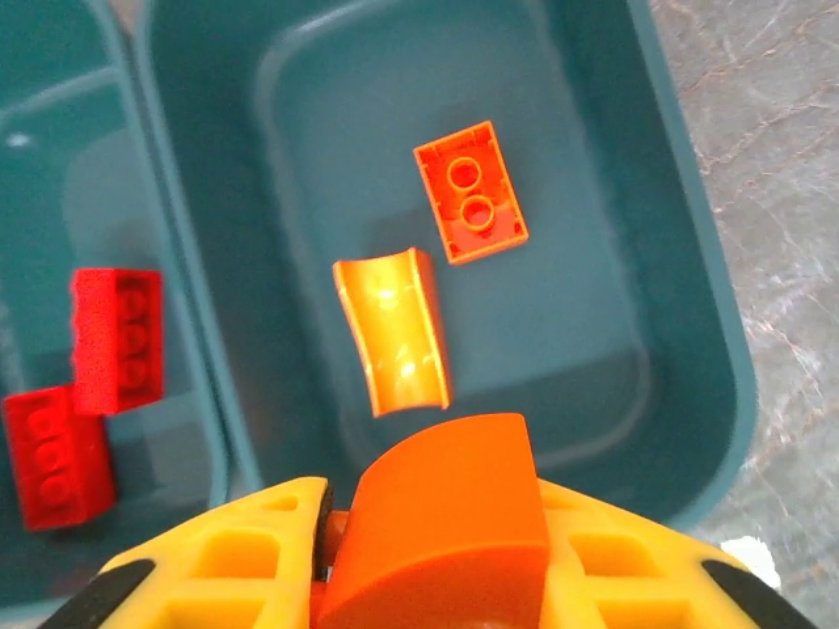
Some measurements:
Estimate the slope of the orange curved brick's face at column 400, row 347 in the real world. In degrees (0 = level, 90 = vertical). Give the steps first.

Normal (right, down, forward): [-0.10, 0.29, -0.95]
Up: [-0.18, 0.05, -0.98]
Result: 15 degrees

